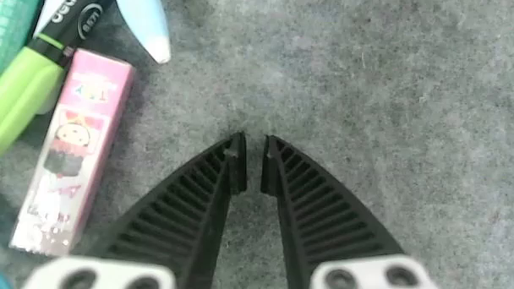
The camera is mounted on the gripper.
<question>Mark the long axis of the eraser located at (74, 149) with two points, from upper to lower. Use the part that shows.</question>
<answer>(105, 55) and (41, 255)</answer>
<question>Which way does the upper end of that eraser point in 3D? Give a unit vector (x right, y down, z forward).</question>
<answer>[0.28, -0.96, -0.09]</answer>
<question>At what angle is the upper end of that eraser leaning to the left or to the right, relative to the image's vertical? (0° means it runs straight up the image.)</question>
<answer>Right by 18°.</answer>
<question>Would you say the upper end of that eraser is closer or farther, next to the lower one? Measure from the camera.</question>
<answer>Closer.</answer>
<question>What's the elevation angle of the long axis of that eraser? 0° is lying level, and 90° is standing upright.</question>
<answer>3°.</answer>
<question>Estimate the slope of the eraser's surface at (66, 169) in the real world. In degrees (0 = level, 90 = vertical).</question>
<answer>3°.</answer>
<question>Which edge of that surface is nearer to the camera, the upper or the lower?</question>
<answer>Upper.</answer>
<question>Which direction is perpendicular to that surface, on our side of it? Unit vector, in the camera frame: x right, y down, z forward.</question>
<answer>[0.10, 0.13, -0.99]</answer>
